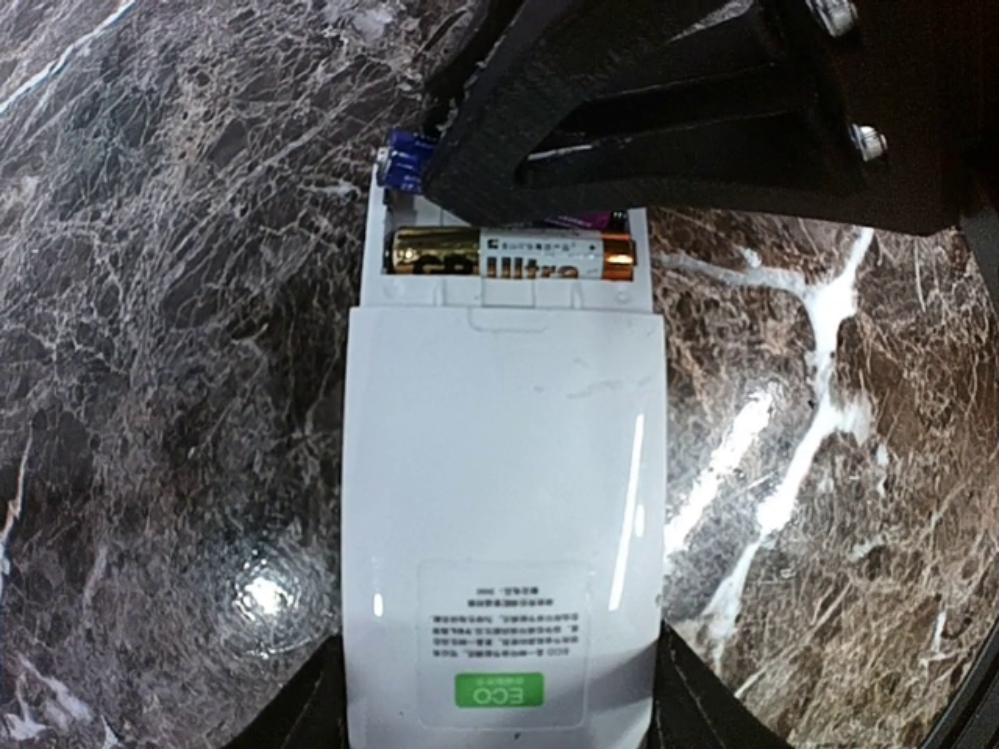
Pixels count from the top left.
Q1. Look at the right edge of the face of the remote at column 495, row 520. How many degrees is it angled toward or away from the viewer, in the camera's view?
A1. Away from the viewer by 2 degrees.

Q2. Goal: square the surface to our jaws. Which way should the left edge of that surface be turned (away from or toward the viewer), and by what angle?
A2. Turn it away from the viewer by 2 degrees.

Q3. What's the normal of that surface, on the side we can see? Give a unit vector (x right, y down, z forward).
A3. x=0.04, y=-0.15, z=-0.99

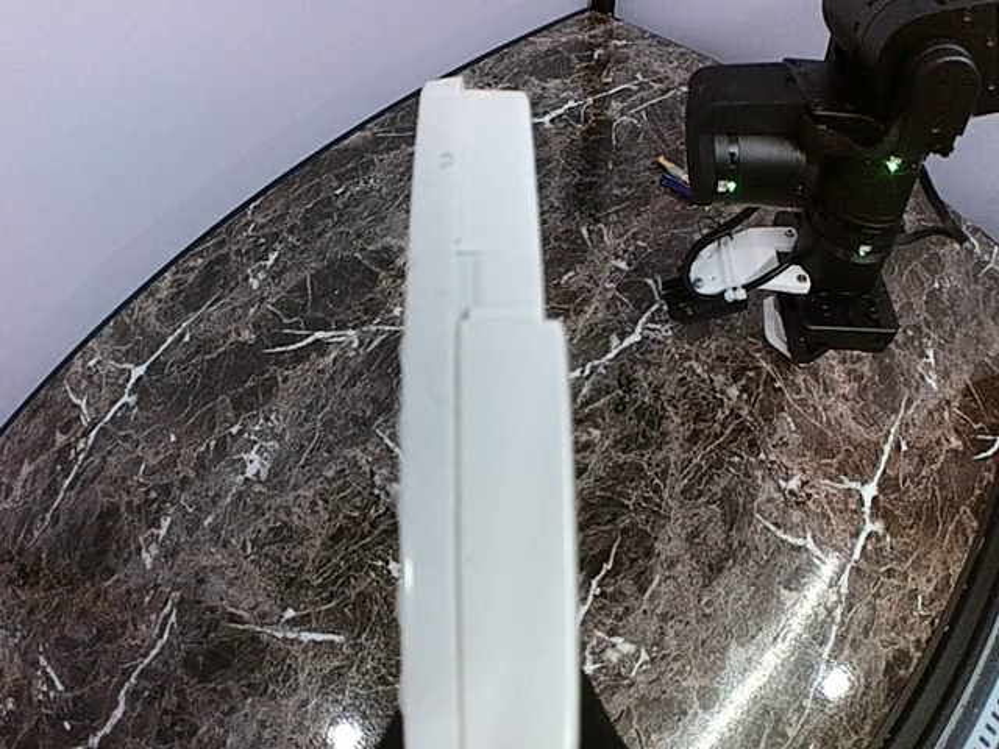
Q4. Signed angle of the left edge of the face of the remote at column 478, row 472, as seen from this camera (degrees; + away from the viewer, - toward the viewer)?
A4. 2

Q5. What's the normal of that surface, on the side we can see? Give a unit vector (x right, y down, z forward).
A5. x=0.00, y=-0.30, z=-0.96

